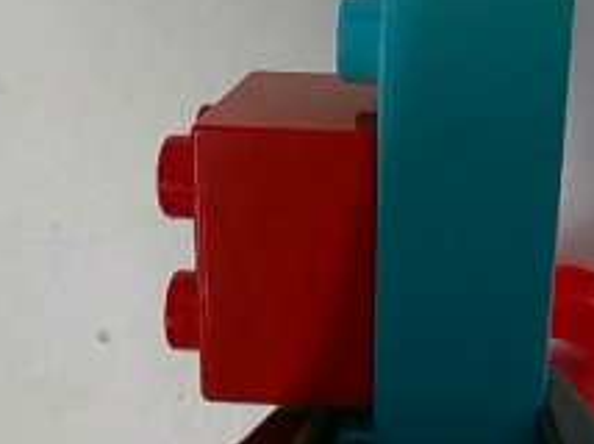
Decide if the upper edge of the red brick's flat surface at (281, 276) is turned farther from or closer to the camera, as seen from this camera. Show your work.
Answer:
Normal (right, down, forward): x=-0.14, y=0.25, z=-0.96
Result: Closer
